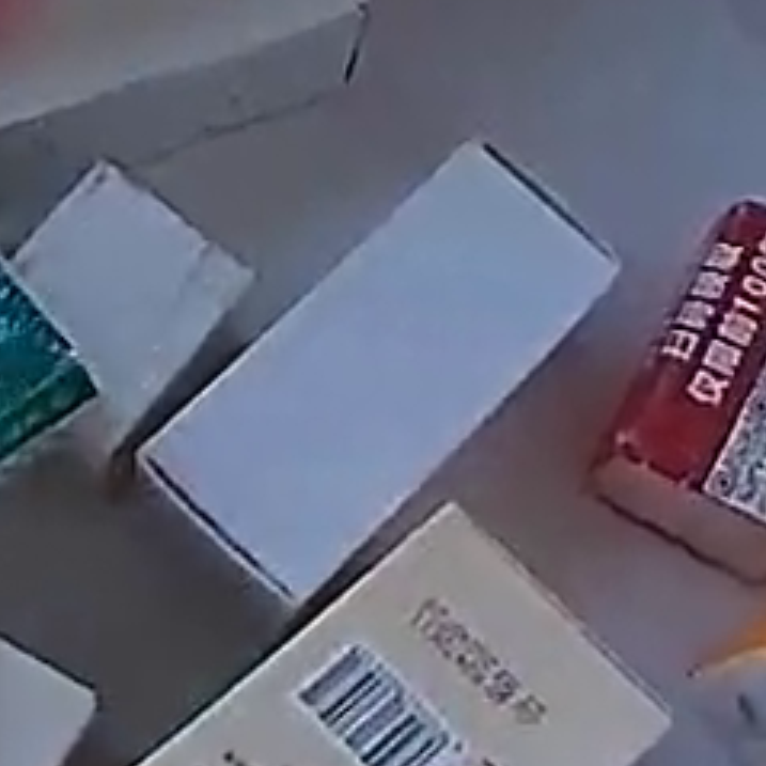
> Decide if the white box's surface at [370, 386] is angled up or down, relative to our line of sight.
up
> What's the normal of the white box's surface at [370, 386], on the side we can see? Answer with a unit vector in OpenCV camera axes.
(0.17, -0.28, -0.94)
